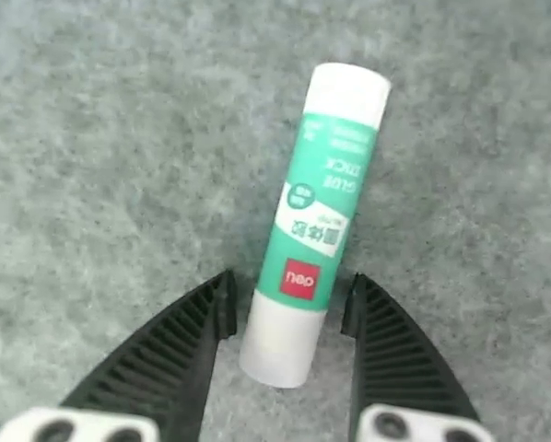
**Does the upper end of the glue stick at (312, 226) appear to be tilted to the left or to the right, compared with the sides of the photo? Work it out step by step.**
Ends: upper (358, 66); lower (267, 385)
Result: Right

